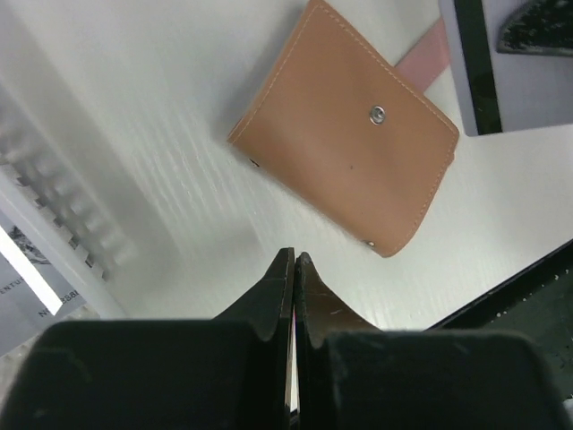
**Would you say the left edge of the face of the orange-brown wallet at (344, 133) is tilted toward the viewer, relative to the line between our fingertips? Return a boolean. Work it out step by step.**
Normal (right, down, forward): x=0.34, y=0.16, z=-0.93
Line between the fingertips: x=1.00, y=0.00, z=-0.03
Result: True

